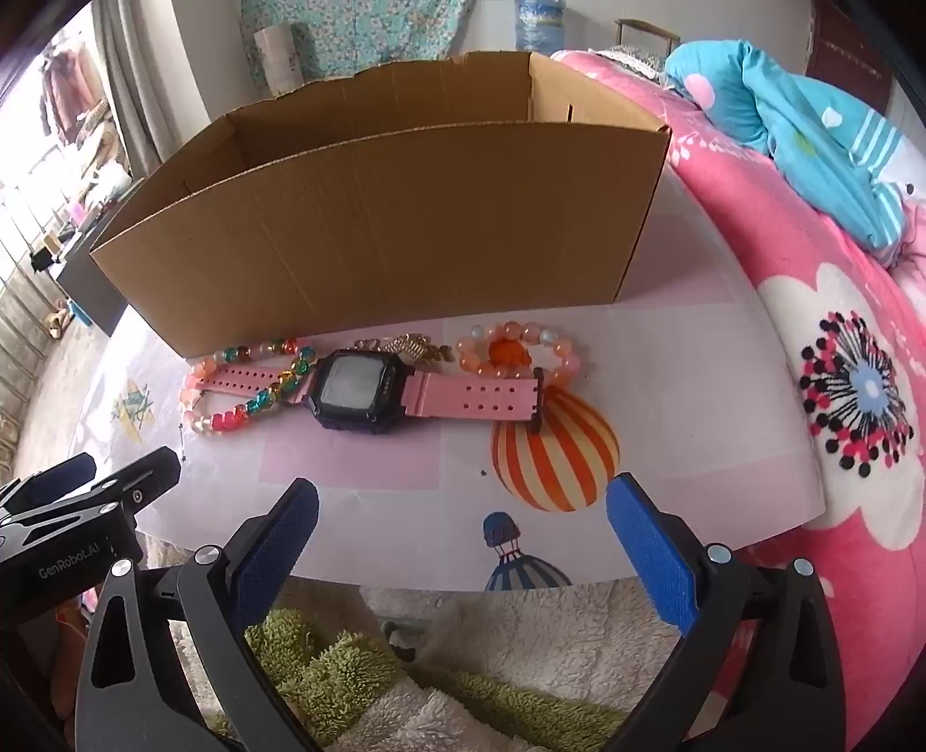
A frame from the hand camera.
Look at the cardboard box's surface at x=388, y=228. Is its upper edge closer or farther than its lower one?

Closer

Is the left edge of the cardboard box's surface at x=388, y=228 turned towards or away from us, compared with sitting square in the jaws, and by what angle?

Towards us by 5°

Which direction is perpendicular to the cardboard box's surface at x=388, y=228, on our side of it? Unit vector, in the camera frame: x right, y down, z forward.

(0.08, 0.88, -0.47)

